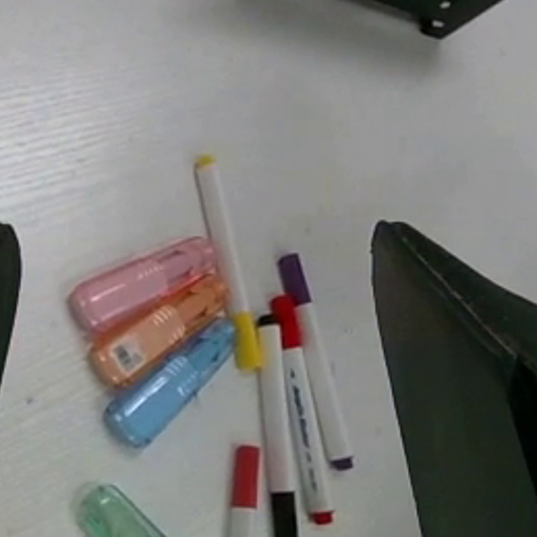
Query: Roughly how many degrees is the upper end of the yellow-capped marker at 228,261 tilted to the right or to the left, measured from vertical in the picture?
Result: Left by 14 deg
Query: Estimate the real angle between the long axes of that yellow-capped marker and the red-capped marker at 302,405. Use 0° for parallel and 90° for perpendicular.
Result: 5 deg
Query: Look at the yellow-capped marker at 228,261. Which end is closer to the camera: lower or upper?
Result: Lower
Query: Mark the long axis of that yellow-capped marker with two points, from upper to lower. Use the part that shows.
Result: 202,155 and 255,370
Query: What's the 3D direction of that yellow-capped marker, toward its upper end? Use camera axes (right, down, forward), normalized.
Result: [-0.25, -0.96, 0.12]
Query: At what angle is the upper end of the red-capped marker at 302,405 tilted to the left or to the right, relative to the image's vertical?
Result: Left by 10 deg
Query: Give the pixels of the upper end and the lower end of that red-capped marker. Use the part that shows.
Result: 283,295 and 322,524
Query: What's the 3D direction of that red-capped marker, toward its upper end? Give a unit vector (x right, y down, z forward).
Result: [-0.16, -0.98, 0.15]
